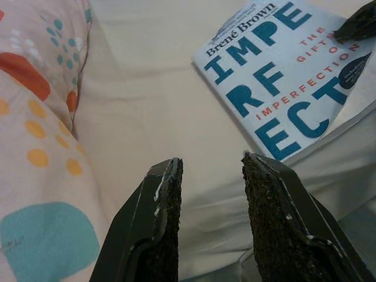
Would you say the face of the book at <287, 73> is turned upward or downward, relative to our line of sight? upward
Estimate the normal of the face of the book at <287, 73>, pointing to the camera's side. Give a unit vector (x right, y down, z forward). x=-0.38, y=-0.40, z=-0.84
